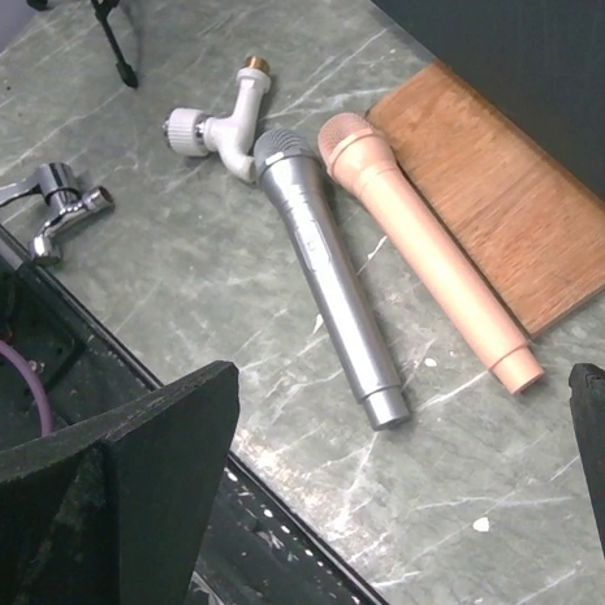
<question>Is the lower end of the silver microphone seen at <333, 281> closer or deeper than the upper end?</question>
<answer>closer</answer>
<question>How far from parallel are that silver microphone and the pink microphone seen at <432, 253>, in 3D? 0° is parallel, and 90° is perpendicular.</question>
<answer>12 degrees</answer>
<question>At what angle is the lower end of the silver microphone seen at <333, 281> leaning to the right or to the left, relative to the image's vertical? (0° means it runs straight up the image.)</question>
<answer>right by 21 degrees</answer>
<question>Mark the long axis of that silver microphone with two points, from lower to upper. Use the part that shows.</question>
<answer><389, 427> and <274, 129></answer>
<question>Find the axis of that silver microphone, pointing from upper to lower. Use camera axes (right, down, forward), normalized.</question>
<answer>[0.31, 0.88, -0.36]</answer>
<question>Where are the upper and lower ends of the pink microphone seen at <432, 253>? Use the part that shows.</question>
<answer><329, 120> and <531, 383></answer>
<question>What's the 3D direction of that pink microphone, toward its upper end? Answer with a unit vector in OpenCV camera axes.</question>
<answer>[-0.49, -0.77, 0.41]</answer>
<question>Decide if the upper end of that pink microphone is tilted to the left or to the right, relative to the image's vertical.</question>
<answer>left</answer>
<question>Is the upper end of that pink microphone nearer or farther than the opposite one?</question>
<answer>farther</answer>
